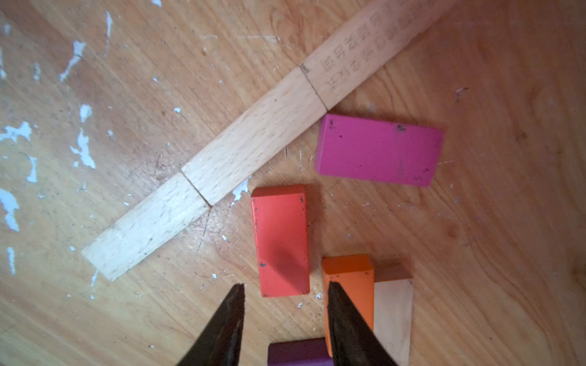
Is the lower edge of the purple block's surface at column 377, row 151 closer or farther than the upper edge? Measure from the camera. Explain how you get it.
Normal (right, down, forward): x=0.05, y=0.27, z=-0.96
Result: Farther
